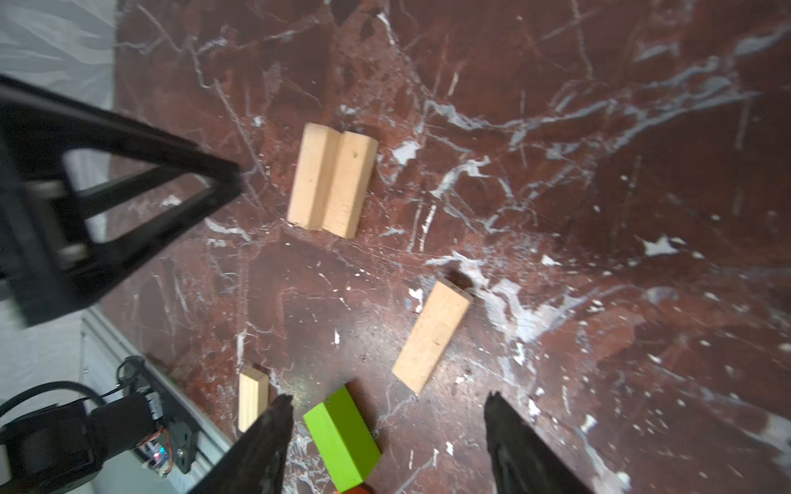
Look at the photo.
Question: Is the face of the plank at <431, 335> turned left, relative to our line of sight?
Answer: Yes

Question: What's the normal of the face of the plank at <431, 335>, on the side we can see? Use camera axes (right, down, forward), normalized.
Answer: [-0.45, 0.04, -0.89]

